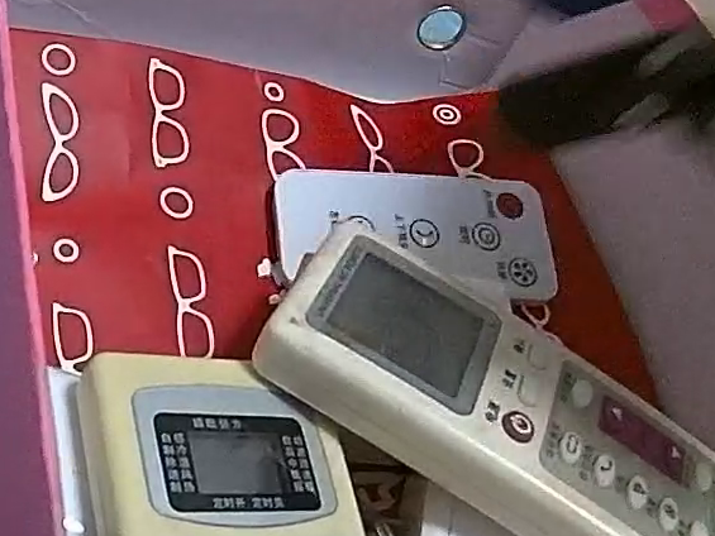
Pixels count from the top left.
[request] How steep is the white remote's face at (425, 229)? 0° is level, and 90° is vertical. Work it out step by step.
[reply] Normal (right, down, forward): x=0.32, y=-0.51, z=-0.80
Up: x=0.44, y=-0.60, z=-0.67
Result: 11 deg
